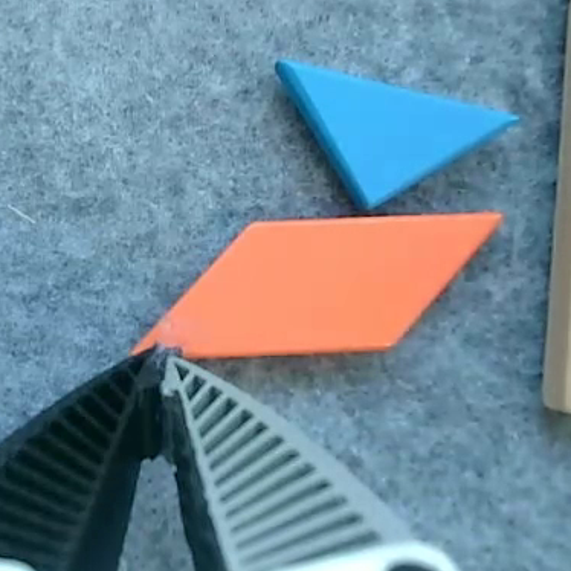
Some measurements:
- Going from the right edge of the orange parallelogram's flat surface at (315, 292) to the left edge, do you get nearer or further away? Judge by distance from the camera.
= Nearer.
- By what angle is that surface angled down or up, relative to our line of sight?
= 3° up.
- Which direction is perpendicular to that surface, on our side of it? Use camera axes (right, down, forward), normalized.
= [0.12, -0.06, -0.99]
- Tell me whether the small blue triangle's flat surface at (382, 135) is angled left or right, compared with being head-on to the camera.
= Right.
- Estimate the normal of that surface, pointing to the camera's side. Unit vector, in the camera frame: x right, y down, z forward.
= [0.12, -0.01, -0.99]
